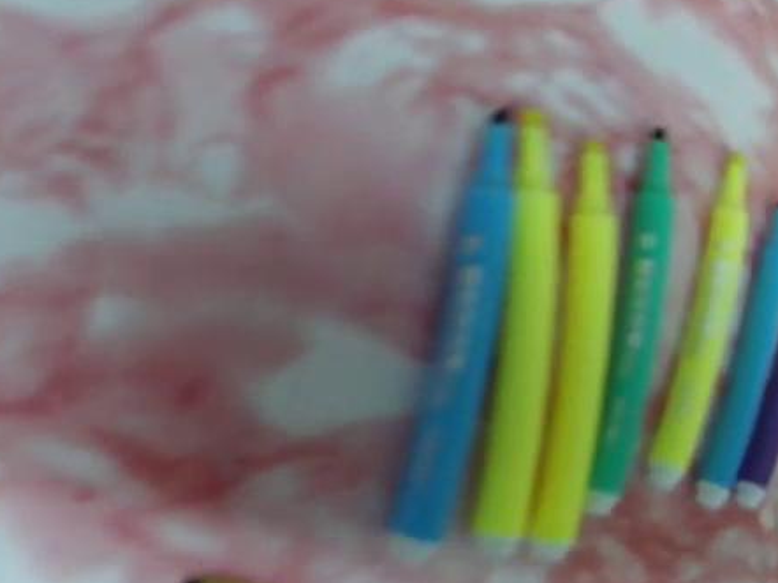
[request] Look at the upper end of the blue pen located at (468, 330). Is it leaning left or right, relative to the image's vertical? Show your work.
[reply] Ends: upper (500, 109); lower (410, 545)
Result: Right
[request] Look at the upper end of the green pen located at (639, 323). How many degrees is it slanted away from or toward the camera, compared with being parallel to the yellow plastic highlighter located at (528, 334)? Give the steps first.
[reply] Ends: upper (653, 128); lower (598, 514)
Axis, lower to upper (right, down, forward): (0.23, -0.95, 0.23)
Other ends: upper (536, 111); lower (490, 553)
Other axis, lower to upper: (0.11, -0.98, 0.14)
Result: Away by 7 degrees
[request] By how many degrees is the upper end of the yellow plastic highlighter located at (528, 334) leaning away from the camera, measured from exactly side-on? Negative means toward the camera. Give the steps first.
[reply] Ends: upper (536, 111); lower (490, 553)
Axis, lower to upper (right, down, forward): (0.11, -0.98, 0.14)
Result: 7
